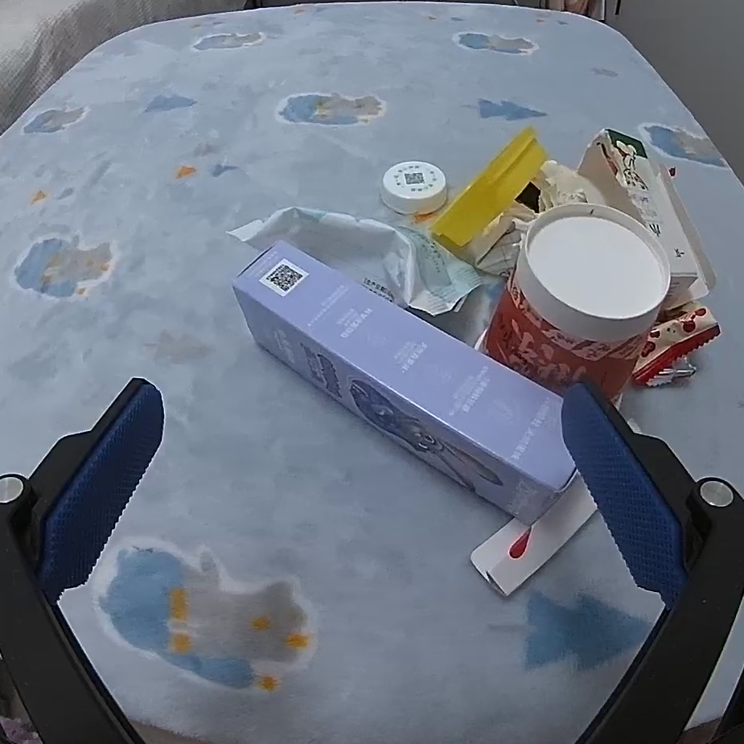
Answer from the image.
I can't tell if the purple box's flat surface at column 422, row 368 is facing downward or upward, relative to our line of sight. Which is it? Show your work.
Normal (right, down, forward): [-0.07, -0.50, -0.86]
Result: up
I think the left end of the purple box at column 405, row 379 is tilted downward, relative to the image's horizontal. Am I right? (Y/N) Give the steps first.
Ends: left column 243, row 267; right column 569, row 483
Result: N
